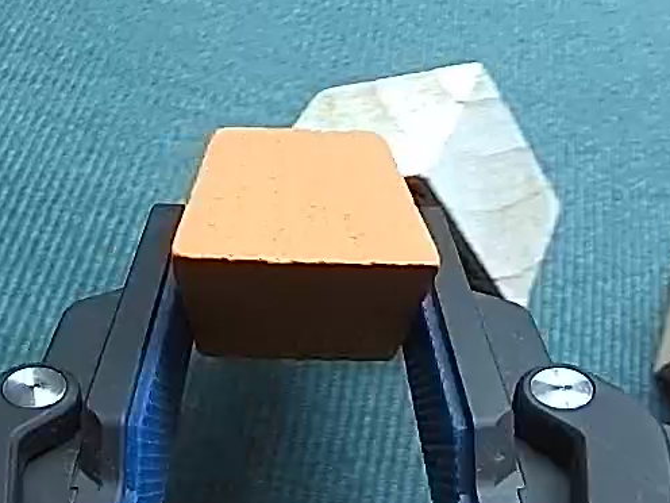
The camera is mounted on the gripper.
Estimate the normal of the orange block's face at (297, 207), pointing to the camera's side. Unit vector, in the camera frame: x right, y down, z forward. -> (0.04, -0.85, -0.53)
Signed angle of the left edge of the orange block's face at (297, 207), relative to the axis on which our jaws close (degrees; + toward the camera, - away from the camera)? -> 0
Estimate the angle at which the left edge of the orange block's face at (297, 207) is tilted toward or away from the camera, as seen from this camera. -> Toward the camera by 2°.
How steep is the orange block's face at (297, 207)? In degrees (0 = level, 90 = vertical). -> 32°.
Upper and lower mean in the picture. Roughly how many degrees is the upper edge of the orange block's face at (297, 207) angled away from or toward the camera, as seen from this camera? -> Away from the camera by 61°.
